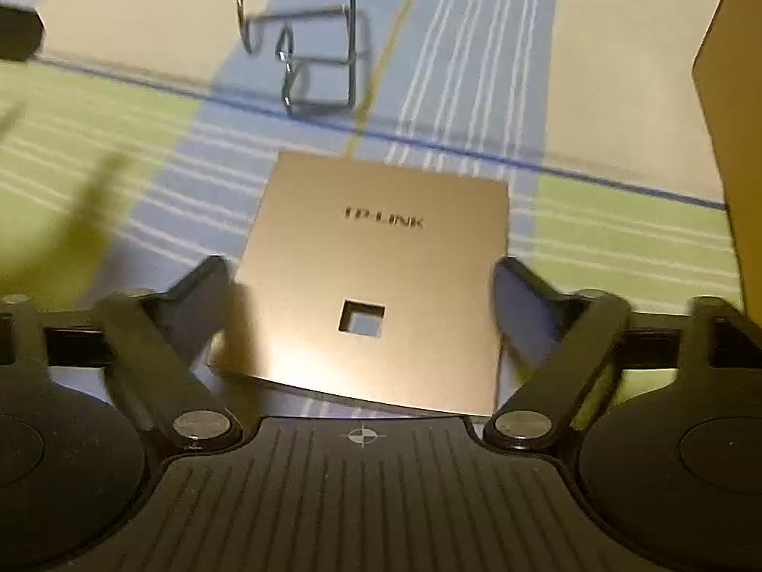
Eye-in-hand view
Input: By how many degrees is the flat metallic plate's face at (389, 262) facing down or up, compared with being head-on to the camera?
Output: 27° up.
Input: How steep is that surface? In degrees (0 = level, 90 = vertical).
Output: 2°.
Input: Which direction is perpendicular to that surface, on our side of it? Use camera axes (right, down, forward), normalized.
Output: [0.01, -0.41, -0.91]
